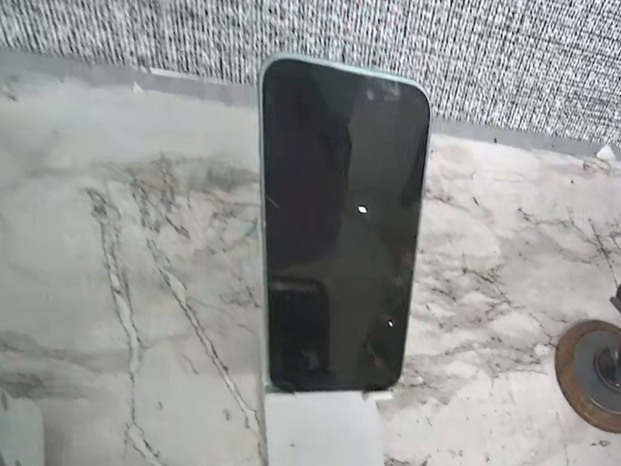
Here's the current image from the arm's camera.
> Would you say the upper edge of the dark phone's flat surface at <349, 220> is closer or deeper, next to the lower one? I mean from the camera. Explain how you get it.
Normal (right, down, forward): x=0.08, y=0.32, z=-0.94
Result: closer
